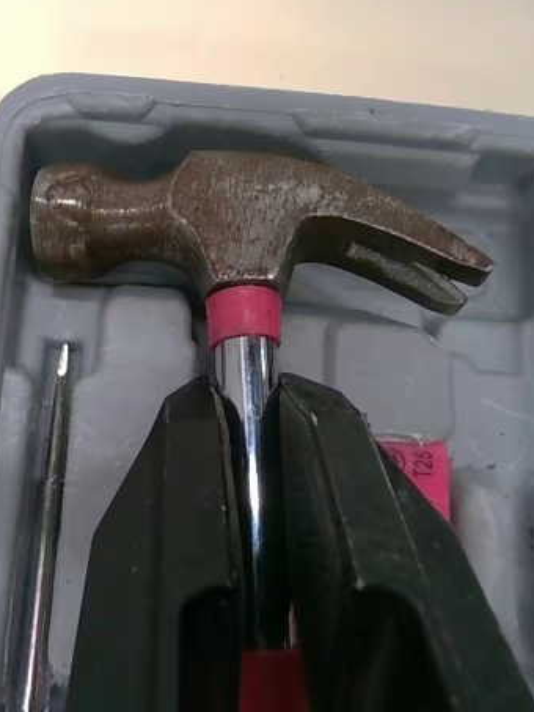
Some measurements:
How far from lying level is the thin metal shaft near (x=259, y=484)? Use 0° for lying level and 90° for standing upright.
18 degrees
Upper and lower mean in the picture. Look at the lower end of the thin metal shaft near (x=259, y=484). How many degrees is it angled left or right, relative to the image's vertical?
6 degrees right
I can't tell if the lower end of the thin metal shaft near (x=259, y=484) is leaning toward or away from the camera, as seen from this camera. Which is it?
toward
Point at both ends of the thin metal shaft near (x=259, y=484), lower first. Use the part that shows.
(x=276, y=648) and (x=243, y=336)
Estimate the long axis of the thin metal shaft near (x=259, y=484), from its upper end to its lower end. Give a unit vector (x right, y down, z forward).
[0.11, 0.90, -0.42]
